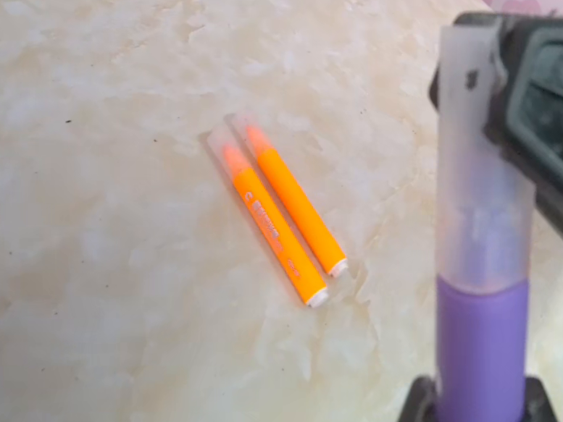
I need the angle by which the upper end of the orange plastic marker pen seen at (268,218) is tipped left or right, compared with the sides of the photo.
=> Left by 31 deg.
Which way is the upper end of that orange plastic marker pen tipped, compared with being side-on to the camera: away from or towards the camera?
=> Away from the camera.
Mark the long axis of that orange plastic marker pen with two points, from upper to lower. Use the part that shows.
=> (215,129) and (320,304)
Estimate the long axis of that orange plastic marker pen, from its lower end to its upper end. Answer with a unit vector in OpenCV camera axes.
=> (-0.50, -0.79, 0.35)
